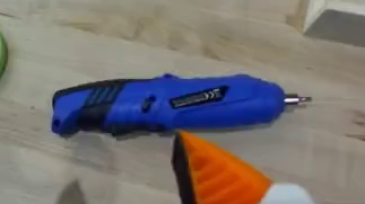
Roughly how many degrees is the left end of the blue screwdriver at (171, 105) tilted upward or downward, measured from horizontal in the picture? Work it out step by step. Ends: left (51, 109); right (311, 100)
Result: 2 degrees downward
